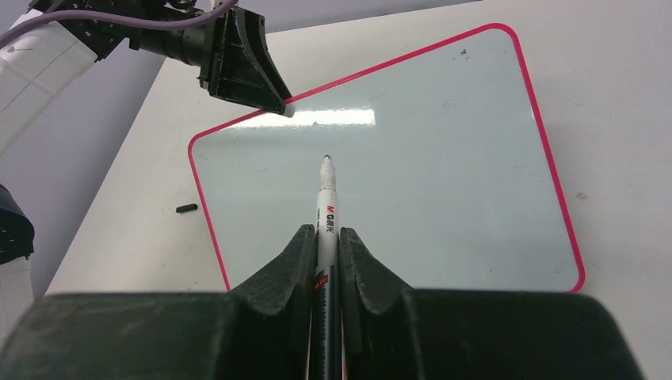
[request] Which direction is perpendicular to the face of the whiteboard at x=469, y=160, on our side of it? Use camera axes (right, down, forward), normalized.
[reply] x=-0.35, y=0.17, z=-0.92
